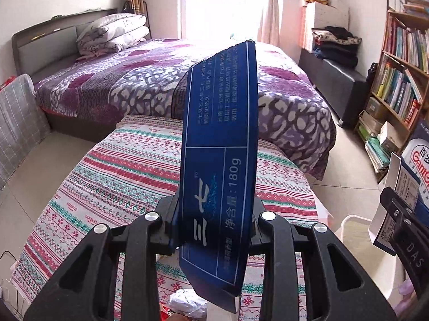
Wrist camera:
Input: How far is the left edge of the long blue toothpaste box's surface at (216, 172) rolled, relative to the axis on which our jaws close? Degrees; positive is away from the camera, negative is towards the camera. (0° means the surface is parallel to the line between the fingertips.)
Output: 41
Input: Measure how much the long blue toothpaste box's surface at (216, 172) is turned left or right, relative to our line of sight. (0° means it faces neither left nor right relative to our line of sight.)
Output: 38° left
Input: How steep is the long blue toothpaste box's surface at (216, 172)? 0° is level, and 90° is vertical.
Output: 56°
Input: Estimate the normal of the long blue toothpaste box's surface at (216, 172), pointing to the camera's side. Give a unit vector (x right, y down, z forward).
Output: x=-0.62, y=-0.03, z=-0.78
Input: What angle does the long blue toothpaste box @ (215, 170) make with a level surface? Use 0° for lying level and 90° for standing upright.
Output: 43°
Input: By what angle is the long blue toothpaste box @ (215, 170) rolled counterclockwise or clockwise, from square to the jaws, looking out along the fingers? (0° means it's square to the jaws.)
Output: 3° clockwise
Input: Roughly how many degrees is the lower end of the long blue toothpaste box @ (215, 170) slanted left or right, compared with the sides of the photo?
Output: 3° left
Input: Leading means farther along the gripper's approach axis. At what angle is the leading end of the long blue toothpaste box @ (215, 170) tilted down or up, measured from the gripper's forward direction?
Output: 69° up
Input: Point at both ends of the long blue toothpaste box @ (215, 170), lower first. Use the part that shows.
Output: (208, 300) and (220, 38)
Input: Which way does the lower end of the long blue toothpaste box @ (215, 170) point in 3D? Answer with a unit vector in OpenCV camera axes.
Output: x=-0.04, y=1.00, z=0.00
